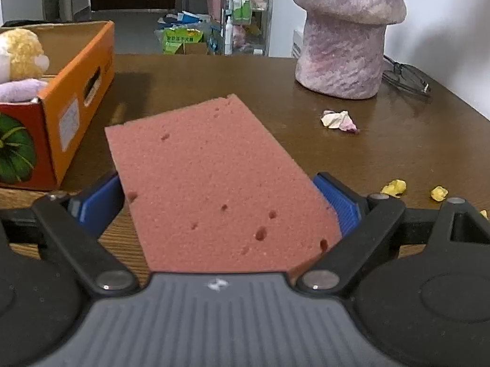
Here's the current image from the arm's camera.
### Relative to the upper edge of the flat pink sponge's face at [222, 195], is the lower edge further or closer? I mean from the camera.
closer

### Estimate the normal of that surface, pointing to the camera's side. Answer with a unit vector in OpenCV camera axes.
x=0.03, y=-0.66, z=-0.75

